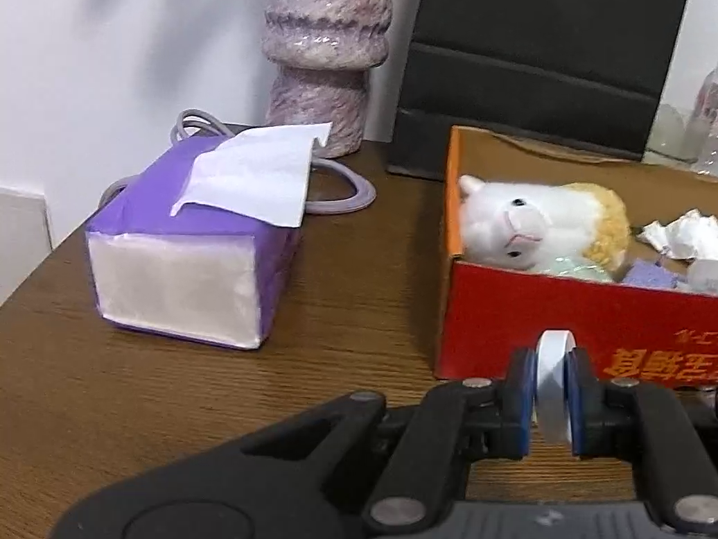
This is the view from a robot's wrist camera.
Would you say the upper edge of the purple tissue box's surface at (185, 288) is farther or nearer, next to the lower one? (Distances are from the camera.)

nearer

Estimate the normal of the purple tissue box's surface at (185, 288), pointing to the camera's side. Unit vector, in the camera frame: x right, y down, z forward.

(-0.07, 0.52, -0.85)

